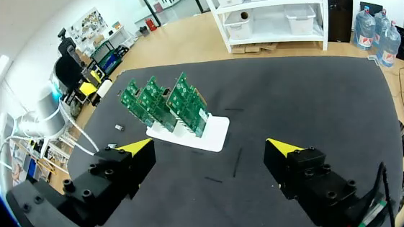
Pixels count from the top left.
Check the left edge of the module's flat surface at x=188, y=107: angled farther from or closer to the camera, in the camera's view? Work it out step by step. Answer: Normal (right, down, forward): [0.85, 0.08, -0.52]
Result: Closer to the camera.
